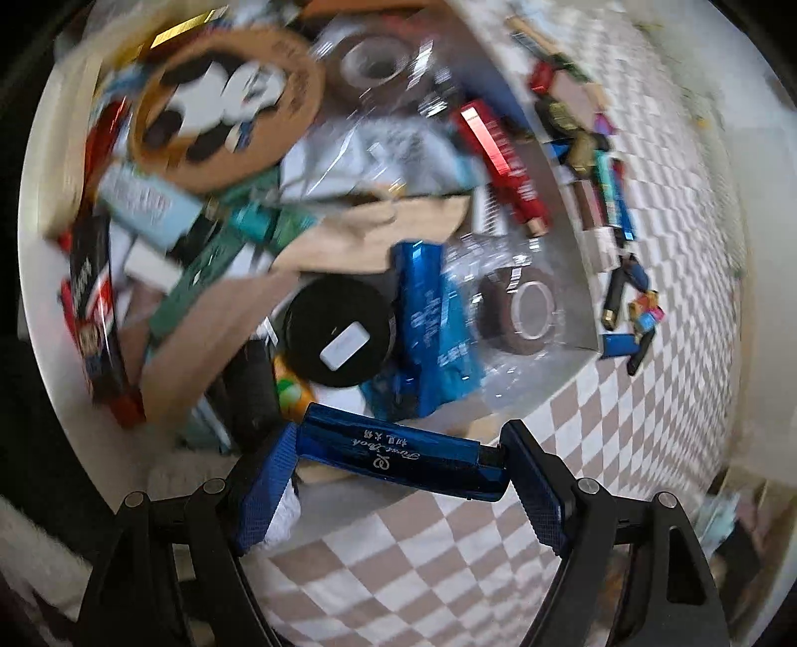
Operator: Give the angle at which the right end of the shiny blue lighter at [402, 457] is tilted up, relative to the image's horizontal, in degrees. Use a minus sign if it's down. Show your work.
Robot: Ends: right [509, 480]; left [297, 424]
Result: -15
